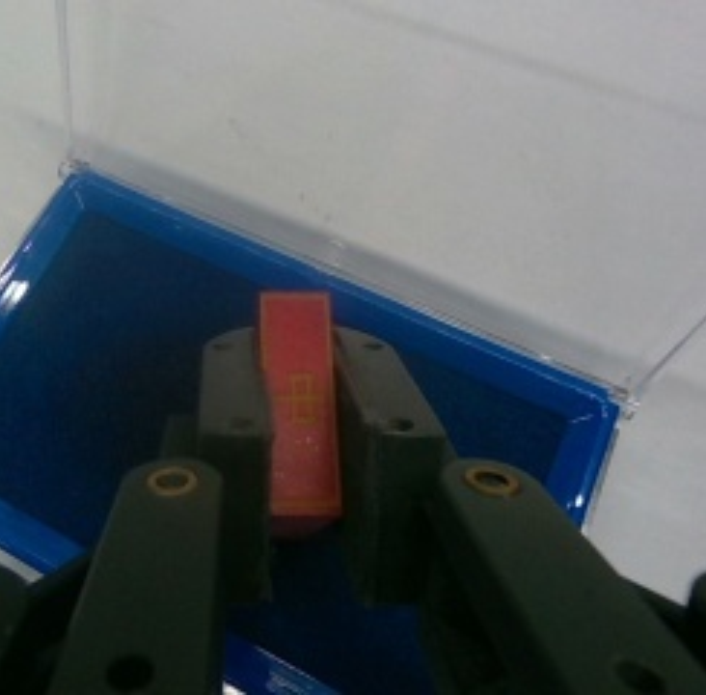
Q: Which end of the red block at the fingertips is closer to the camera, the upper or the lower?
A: the lower end
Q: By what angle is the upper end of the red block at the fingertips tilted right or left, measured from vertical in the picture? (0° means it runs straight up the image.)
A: left by 4°
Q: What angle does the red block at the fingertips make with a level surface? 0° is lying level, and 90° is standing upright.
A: 6°
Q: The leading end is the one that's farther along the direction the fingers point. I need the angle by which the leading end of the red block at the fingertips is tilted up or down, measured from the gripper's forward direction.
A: up by 45°
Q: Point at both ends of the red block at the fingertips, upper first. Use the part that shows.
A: column 293, row 289 and column 312, row 532
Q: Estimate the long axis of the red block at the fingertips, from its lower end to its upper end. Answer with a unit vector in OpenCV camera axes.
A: (-0.11, -0.89, 0.45)
